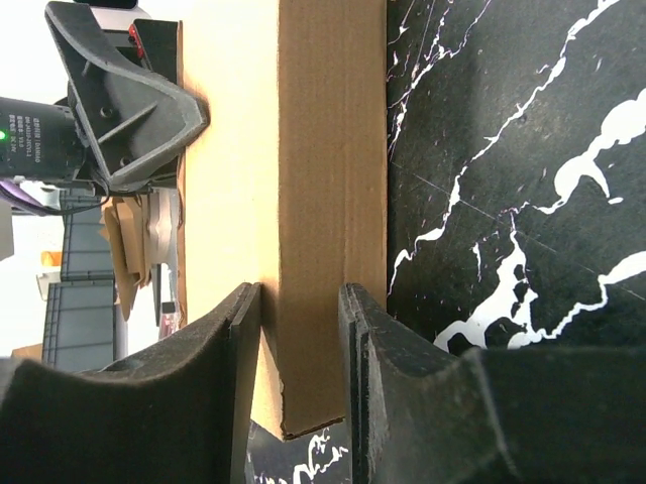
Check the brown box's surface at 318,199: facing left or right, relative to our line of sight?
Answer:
right
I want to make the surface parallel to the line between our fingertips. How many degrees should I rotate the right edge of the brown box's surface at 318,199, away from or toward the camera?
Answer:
turn it 31° toward the camera
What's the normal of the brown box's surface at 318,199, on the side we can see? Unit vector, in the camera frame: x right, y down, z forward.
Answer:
(0.54, 0.01, -0.84)
